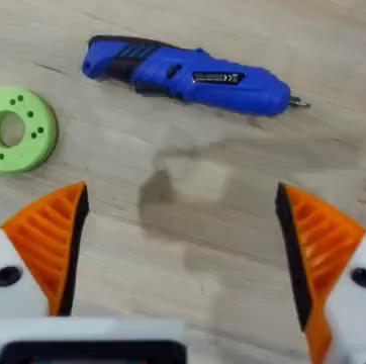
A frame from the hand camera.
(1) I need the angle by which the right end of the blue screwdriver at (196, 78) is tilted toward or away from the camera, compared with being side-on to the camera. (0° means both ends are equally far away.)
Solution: 5 deg toward the camera
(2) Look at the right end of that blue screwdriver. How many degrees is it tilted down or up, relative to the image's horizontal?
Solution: 14 deg down
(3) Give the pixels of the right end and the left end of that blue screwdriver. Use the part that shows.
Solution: (309, 106) and (83, 51)
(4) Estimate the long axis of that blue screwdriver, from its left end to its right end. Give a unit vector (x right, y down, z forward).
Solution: [0.97, 0.25, -0.04]
